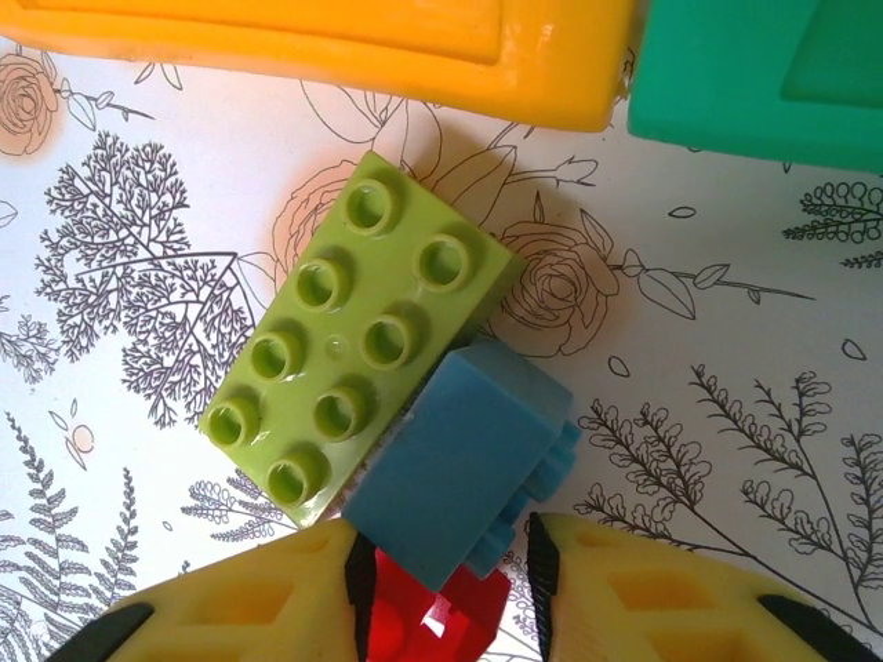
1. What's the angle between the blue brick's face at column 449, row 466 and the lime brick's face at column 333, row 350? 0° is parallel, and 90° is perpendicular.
5°
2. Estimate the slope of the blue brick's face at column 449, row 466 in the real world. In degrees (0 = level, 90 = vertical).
5°
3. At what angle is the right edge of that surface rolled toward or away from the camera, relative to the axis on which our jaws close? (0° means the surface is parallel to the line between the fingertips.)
13° toward the camera
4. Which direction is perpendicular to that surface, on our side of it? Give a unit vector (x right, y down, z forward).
[-0.22, 0.03, -0.97]
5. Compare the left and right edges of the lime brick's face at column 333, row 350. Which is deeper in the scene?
The left edge
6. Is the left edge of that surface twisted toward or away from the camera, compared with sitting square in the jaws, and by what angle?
17° away from the camera
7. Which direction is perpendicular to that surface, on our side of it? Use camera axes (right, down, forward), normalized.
[-0.30, 0.04, -0.95]
